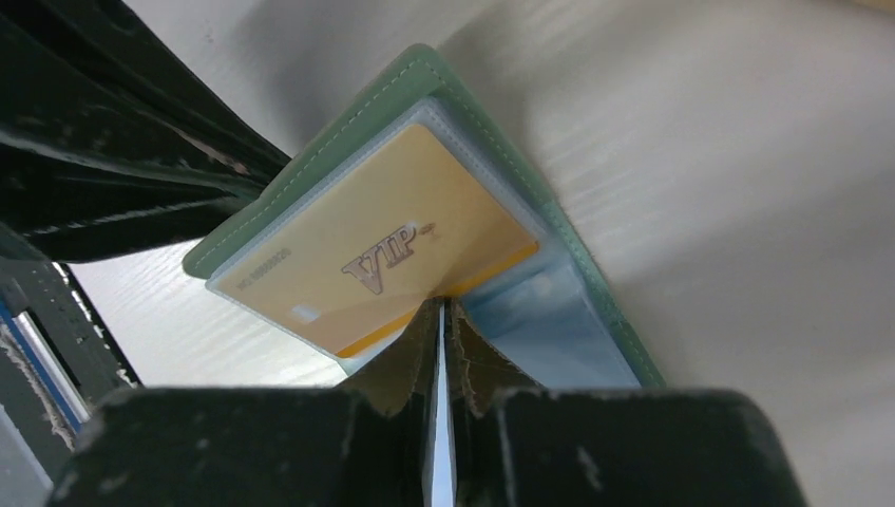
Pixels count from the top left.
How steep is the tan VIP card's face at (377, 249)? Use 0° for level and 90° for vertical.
33 degrees
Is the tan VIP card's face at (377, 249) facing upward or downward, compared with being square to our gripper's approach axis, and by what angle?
10 degrees up
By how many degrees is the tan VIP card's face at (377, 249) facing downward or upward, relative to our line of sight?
40 degrees down
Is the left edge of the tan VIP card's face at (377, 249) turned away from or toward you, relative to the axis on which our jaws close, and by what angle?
3 degrees toward
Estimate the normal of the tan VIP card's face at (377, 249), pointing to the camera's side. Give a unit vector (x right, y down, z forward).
x=0.05, y=0.65, z=-0.76
